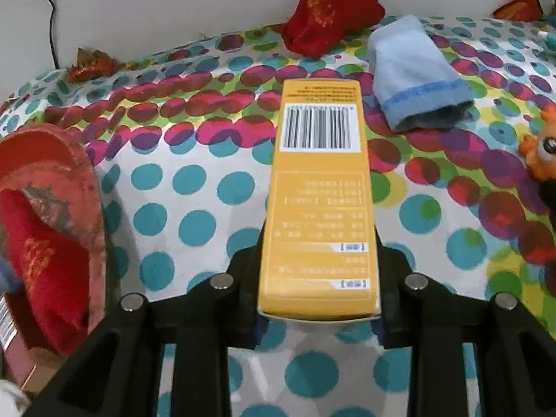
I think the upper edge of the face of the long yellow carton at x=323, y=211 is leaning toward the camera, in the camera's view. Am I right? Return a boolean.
False

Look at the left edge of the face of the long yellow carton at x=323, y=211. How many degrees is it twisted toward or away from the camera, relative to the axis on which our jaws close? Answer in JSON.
{"direction": "away", "degrees": 2}

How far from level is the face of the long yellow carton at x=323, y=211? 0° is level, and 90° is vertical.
3 degrees.

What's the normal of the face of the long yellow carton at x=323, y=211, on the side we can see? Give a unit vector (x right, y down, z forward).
[-0.13, -0.44, -0.89]

